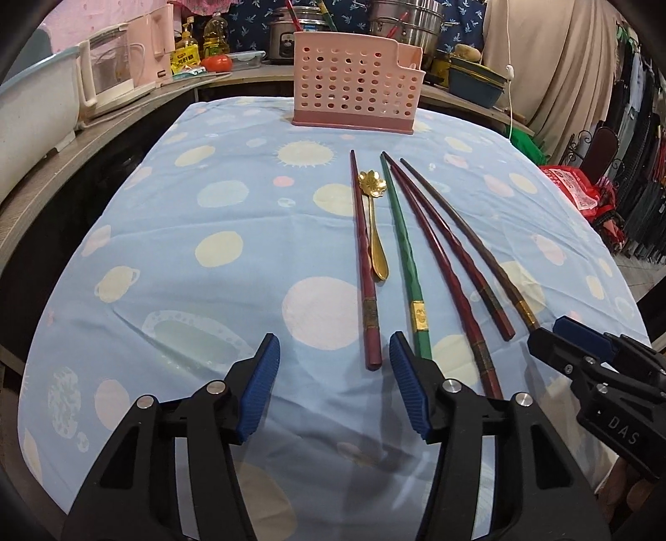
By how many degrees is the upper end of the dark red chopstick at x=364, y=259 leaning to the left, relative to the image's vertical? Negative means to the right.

6

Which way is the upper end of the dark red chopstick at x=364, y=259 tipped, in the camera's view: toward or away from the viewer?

away

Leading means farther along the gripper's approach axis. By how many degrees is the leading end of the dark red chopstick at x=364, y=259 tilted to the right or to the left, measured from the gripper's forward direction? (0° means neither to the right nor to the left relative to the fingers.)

1 degree right

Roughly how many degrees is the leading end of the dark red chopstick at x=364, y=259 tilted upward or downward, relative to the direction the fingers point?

35 degrees up

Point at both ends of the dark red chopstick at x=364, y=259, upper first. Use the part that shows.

x=351, y=150 and x=373, y=370

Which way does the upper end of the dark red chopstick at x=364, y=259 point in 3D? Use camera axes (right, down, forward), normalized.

[0.01, -0.77, 0.64]

